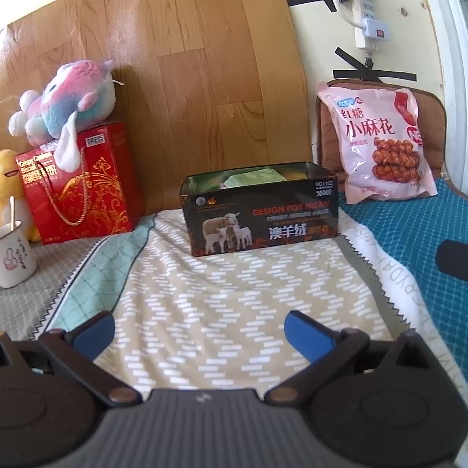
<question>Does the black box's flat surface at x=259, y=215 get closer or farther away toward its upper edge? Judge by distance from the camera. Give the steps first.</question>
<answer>Normal (right, down, forward): [0.09, 0.40, -0.91]
Result: closer</answer>
